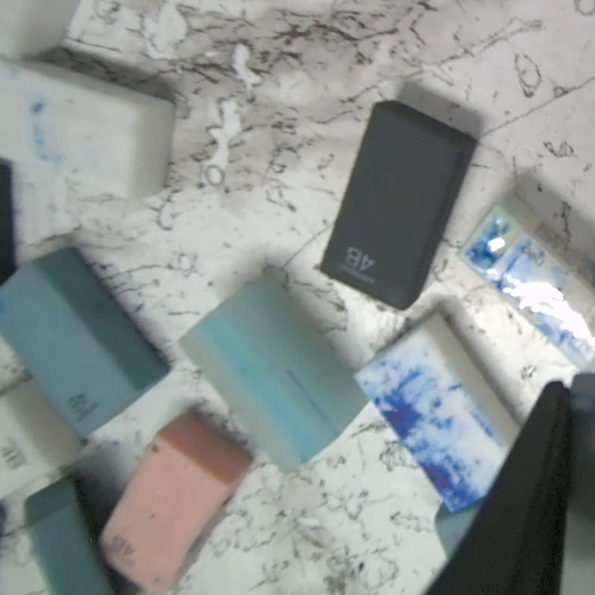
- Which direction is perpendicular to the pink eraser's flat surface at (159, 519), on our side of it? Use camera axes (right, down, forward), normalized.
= [-0.57, 0.38, -0.73]
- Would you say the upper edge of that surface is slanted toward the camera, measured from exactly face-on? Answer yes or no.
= yes
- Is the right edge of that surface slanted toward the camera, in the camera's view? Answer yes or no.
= yes
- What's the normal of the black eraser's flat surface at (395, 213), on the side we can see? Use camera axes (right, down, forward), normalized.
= [-0.55, 0.38, -0.74]
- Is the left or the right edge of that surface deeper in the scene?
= left
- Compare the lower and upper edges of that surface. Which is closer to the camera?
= upper
